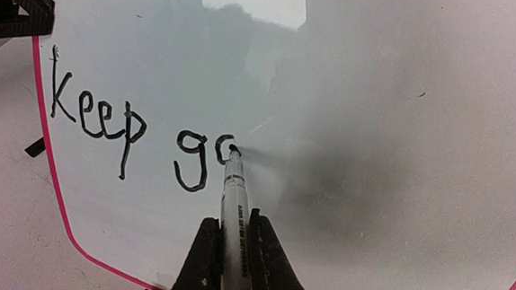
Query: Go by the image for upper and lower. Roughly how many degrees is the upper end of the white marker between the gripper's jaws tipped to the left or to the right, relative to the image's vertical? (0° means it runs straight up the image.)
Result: 2° to the left.
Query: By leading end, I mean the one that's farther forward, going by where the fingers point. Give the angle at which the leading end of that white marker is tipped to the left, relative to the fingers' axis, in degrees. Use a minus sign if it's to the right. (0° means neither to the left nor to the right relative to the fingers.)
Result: 1
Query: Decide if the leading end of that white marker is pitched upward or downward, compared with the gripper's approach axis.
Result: Downward.
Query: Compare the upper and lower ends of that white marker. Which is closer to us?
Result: The lower end.
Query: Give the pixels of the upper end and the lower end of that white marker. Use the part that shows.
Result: (232,145) and (237,289)
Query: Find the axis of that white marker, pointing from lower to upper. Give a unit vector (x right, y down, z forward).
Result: [-0.09, -0.44, 0.89]
